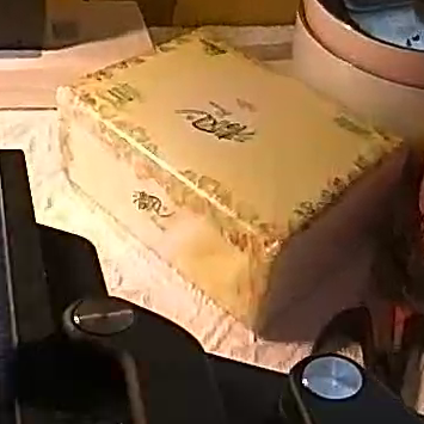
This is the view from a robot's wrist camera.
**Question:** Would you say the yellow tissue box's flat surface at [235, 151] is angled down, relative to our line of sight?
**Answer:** Nope

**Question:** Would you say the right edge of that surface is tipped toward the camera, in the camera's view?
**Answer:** Nope

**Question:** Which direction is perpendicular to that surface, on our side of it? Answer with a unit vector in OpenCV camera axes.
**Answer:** [0.13, -0.71, -0.70]

